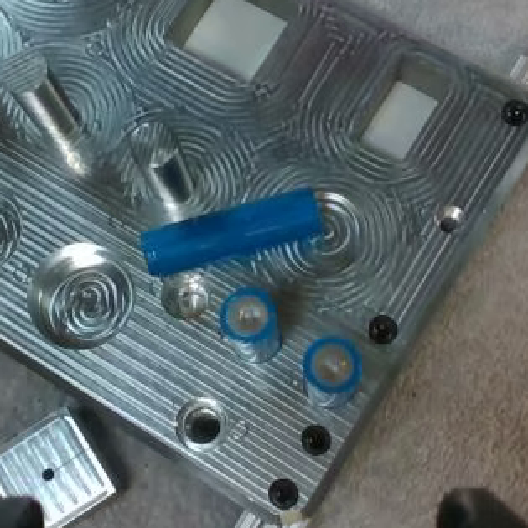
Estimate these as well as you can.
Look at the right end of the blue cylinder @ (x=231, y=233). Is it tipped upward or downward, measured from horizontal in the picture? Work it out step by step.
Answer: Ends: right (x=319, y=209); left (x=144, y=258)
Result: Up
